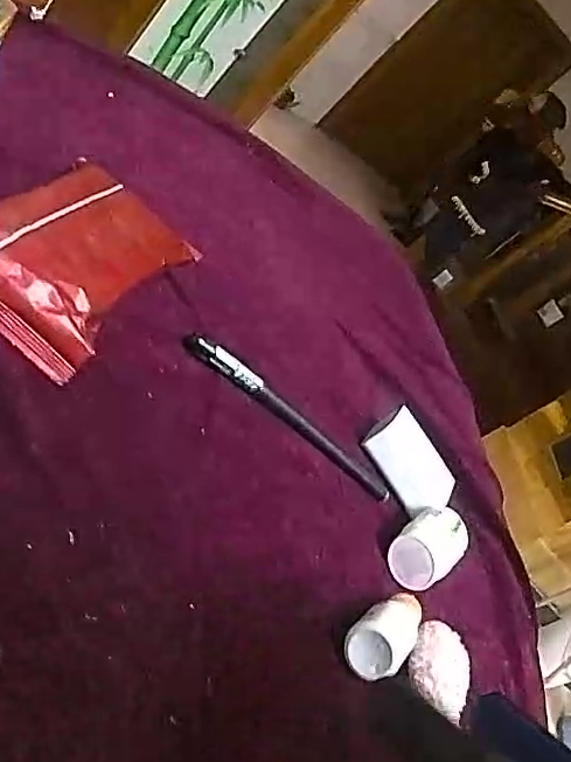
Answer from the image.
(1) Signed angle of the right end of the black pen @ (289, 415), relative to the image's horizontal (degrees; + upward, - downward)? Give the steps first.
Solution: Ends: right (386, 502); left (186, 336)
Result: -40
